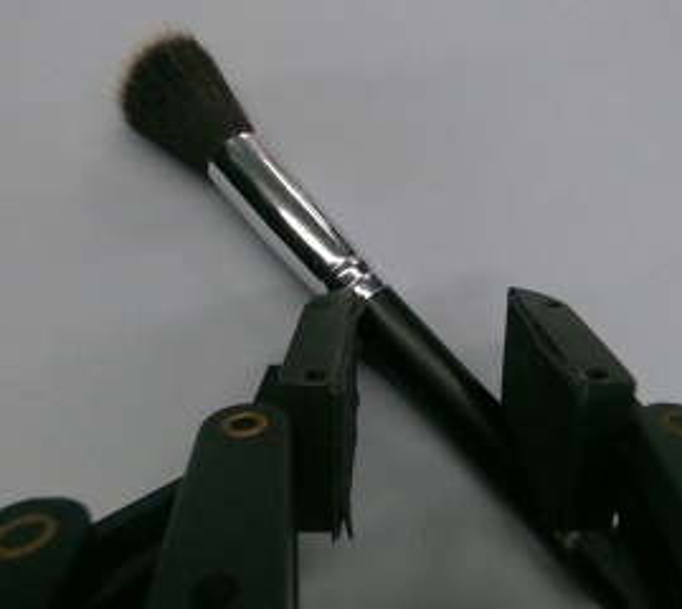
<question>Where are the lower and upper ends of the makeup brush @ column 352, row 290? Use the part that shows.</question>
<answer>column 555, row 516 and column 139, row 52</answer>
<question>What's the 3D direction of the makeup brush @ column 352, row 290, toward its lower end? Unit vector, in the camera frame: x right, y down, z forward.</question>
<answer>x=0.65, y=0.73, z=-0.21</answer>
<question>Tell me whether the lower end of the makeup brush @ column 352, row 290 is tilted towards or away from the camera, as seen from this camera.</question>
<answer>Towards</answer>
